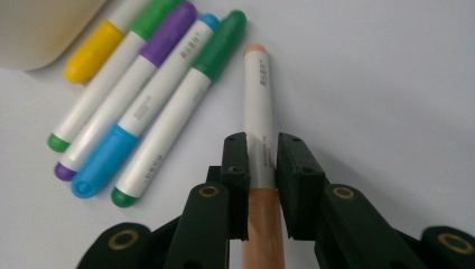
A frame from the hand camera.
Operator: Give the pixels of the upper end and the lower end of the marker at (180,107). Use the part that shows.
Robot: (242,12) and (116,204)
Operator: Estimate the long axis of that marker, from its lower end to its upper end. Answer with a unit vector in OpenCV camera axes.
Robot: x=0.53, y=-0.84, z=0.09
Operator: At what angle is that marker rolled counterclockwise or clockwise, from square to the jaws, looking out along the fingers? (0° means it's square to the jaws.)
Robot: 34 degrees clockwise
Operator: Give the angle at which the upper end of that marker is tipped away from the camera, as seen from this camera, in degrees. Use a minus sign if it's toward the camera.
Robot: 4
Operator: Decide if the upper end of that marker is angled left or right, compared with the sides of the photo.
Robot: right
